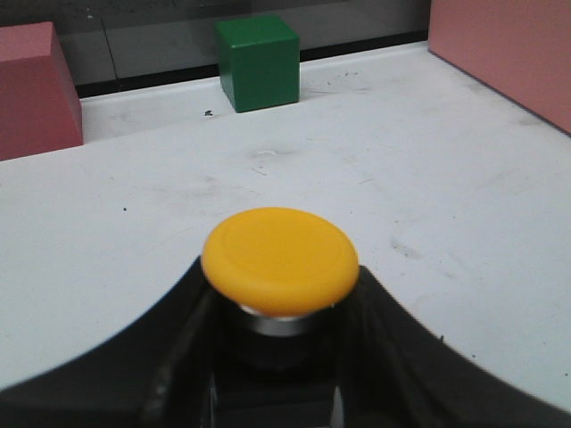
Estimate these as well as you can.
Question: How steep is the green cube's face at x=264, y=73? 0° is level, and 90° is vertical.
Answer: 90 degrees

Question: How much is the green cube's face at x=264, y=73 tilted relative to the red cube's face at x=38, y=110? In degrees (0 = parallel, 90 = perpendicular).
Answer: 3 degrees

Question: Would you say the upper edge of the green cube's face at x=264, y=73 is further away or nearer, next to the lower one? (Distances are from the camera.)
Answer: nearer

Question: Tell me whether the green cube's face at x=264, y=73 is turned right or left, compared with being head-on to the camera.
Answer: right

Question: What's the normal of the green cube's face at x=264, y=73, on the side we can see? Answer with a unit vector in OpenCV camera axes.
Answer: (0.31, 0.64, -0.70)

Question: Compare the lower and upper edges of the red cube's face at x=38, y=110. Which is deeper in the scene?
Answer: lower

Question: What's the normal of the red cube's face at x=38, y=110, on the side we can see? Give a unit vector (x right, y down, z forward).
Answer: (0.35, 0.64, -0.68)

